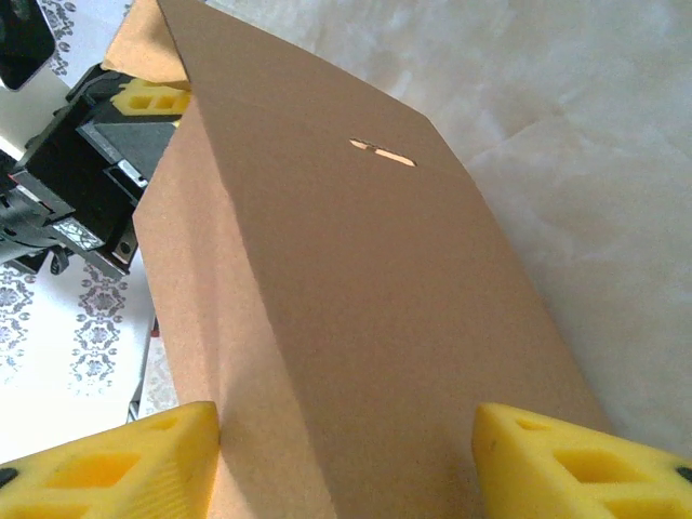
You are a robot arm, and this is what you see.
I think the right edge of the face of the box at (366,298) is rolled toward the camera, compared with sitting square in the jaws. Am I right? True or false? false
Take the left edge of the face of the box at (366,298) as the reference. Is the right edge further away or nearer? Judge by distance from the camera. further away
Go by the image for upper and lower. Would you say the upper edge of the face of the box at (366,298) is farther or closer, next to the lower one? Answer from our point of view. farther
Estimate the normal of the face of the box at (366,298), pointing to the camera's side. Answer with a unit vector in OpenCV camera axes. (0.62, -0.53, -0.58)
